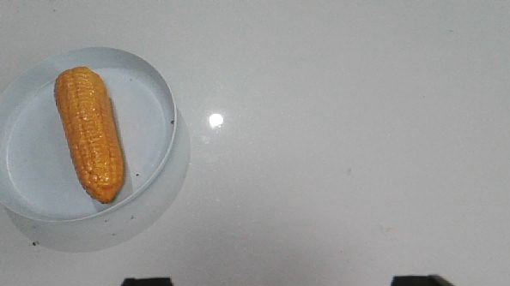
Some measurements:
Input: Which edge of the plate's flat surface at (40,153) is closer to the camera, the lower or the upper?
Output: the lower edge
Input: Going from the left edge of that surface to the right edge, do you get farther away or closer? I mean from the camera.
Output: closer
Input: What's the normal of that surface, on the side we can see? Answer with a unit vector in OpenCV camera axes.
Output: (-0.10, -0.48, -0.87)
